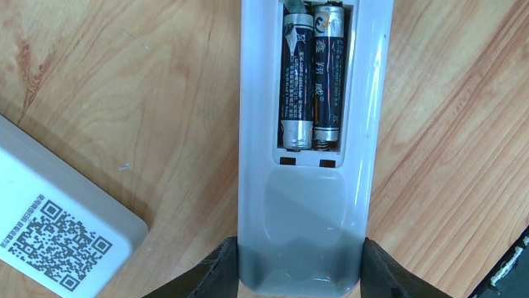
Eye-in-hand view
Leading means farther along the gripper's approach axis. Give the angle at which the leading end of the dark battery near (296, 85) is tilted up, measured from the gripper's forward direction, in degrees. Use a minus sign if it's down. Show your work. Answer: Ends: upper (296, 13); lower (296, 149)
Axis, lower to upper (right, down, forward): [-0.01, -0.99, -0.11]
Fingers: [0.08, -0.68, 0.73]
Result: 54
